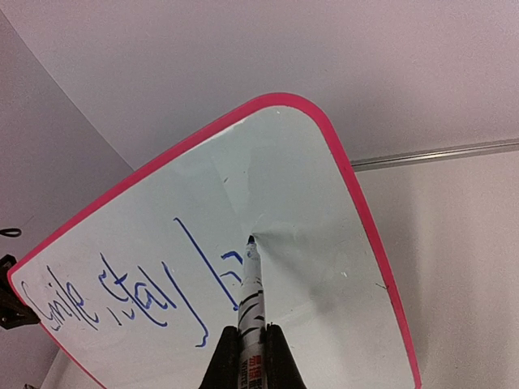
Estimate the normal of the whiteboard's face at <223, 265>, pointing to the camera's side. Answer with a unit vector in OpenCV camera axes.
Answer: (-0.13, 0.34, -0.93)
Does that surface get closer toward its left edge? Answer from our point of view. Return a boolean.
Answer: false
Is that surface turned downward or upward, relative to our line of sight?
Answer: down
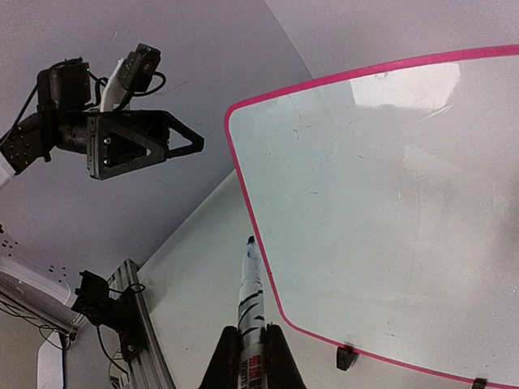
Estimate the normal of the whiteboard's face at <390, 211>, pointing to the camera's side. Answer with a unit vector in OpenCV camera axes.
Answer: (-0.65, 0.41, -0.64)
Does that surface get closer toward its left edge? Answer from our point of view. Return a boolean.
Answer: false
